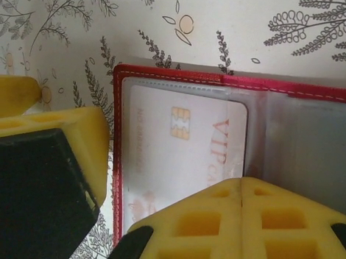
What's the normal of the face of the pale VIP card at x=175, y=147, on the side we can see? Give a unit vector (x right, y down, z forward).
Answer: x=-0.70, y=0.19, z=-0.69
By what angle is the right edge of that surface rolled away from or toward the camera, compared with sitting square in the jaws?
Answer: Toward by 32°
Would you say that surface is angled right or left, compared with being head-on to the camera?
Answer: Left
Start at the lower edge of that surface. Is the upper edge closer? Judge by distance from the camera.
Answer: Yes
